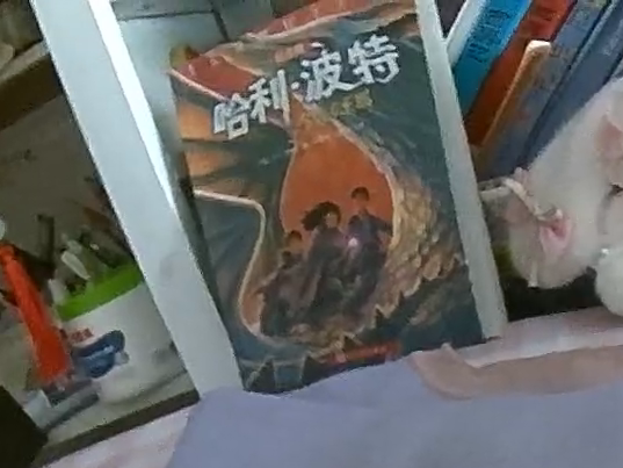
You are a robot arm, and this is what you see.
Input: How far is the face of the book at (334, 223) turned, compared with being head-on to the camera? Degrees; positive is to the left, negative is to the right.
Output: 31
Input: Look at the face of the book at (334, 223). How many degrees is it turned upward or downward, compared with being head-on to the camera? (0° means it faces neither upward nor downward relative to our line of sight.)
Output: downward by 4°
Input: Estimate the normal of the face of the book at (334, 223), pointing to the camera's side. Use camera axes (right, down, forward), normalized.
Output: [-0.54, 0.07, -0.84]
